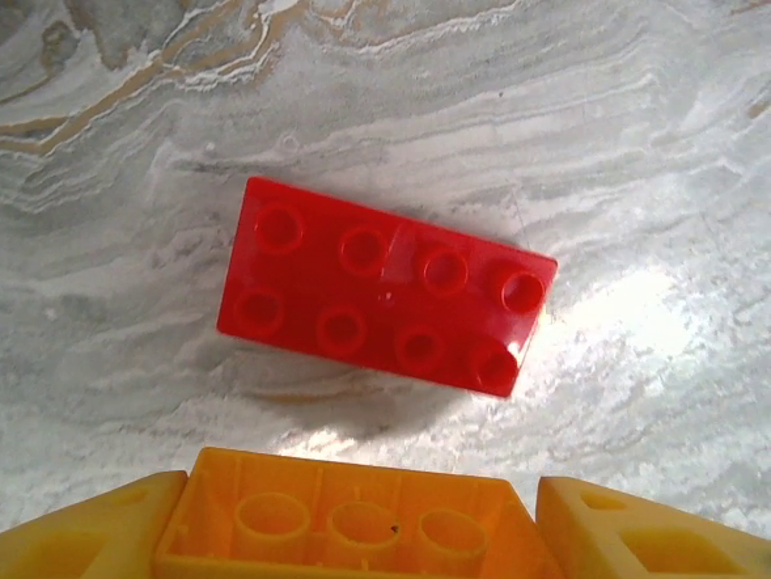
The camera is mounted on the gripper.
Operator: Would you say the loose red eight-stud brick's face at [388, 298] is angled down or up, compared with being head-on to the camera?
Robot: Down
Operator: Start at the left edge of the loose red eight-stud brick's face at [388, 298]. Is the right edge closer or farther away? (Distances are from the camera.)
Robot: Farther away
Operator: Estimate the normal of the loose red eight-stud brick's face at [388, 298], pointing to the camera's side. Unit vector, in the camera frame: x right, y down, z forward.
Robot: x=0.15, y=0.18, z=-0.97
